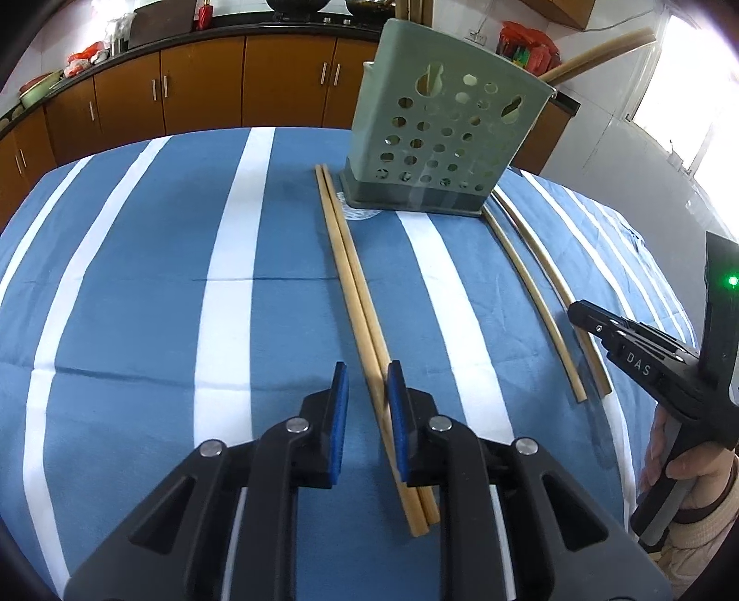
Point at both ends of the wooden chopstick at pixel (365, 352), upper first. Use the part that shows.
(318, 165) and (418, 536)
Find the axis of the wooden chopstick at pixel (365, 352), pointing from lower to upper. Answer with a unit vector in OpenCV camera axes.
x=-0.25, y=-0.83, z=0.50
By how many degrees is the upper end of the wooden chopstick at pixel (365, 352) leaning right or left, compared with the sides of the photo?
left by 15 degrees
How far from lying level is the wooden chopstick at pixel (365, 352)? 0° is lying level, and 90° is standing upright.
1 degree
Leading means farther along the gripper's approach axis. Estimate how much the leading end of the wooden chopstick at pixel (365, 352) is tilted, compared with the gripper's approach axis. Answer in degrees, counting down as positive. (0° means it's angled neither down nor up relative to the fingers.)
-43
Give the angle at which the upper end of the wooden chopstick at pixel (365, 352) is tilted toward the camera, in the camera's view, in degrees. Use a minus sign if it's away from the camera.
-34
